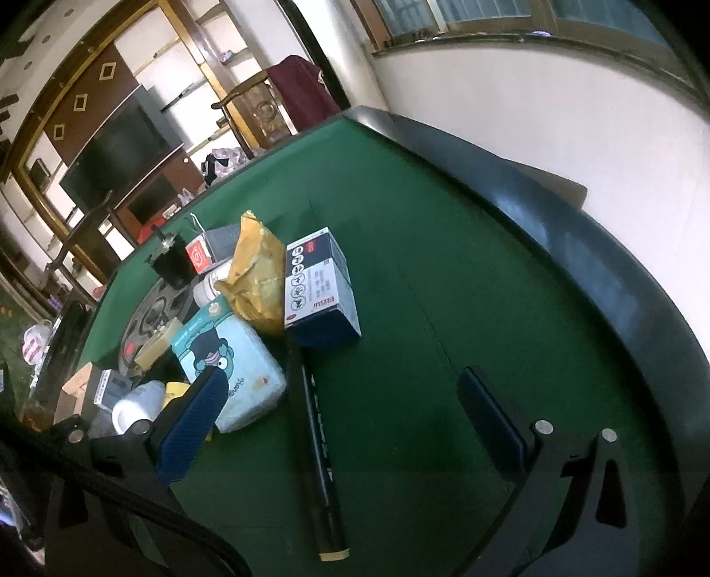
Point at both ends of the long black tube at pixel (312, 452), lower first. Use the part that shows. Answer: (336, 560) and (294, 338)
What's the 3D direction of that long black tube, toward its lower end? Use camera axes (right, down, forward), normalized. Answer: (0.23, 0.72, -0.66)
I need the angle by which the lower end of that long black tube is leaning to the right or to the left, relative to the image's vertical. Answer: right by 11°
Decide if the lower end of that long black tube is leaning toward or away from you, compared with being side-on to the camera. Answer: toward
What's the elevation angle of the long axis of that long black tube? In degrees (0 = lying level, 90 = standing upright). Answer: 3°
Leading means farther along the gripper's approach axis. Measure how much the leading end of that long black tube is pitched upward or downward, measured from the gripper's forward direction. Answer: up by 33°
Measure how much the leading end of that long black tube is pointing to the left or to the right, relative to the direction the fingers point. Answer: left by 14°
